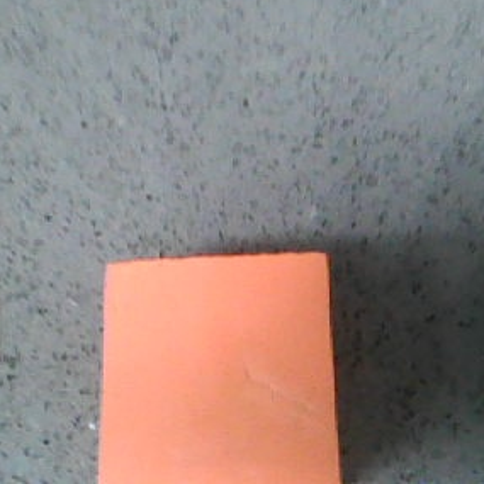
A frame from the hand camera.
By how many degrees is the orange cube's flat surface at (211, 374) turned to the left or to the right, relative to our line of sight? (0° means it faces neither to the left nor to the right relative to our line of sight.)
Left by 4°
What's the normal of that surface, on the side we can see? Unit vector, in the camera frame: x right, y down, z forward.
x=-0.03, y=-0.26, z=-0.96
